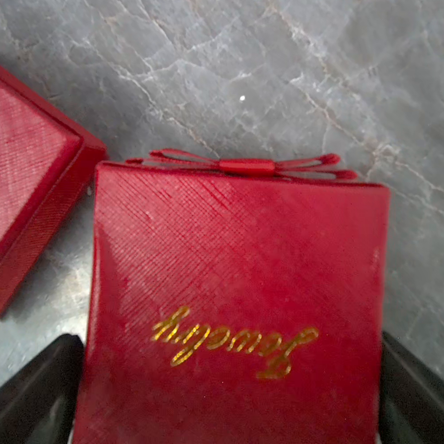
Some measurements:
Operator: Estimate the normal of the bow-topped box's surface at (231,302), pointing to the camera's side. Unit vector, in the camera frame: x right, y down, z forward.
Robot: x=0.01, y=0.08, z=-1.00
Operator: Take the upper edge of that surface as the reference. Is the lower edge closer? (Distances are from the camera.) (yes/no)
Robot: No
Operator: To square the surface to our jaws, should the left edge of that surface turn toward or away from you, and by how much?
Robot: Turn it away from me by 1°
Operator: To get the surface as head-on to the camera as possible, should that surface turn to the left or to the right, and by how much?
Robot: Turn it to the left by 2°
